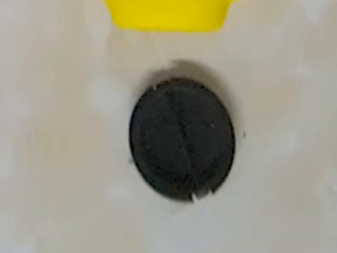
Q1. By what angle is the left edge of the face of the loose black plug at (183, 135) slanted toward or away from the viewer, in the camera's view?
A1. 8 degrees away

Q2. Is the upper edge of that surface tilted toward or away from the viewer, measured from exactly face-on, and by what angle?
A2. 5 degrees toward

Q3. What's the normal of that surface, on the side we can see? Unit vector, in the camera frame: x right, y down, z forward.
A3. [-0.15, 0.08, -0.99]

